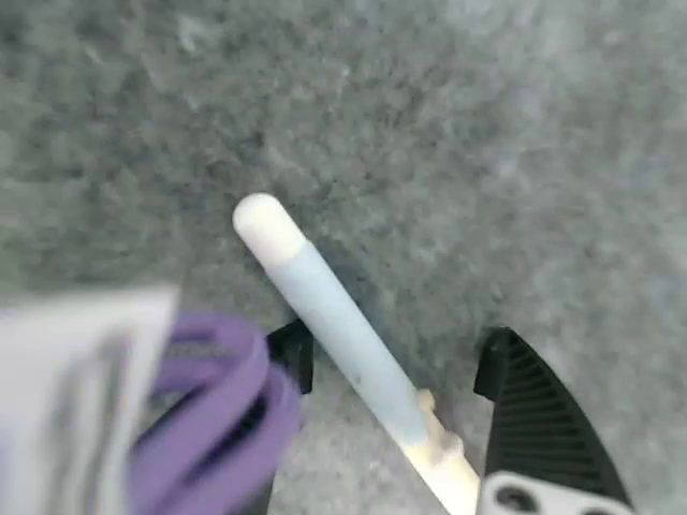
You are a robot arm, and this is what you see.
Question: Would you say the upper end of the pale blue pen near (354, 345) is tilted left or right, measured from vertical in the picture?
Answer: left

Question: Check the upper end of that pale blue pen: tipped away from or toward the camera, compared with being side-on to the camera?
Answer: toward the camera

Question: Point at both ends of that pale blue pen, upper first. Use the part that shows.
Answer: (244, 197) and (477, 511)

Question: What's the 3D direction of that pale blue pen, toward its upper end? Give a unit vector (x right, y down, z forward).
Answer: x=-0.57, y=-0.80, z=-0.17

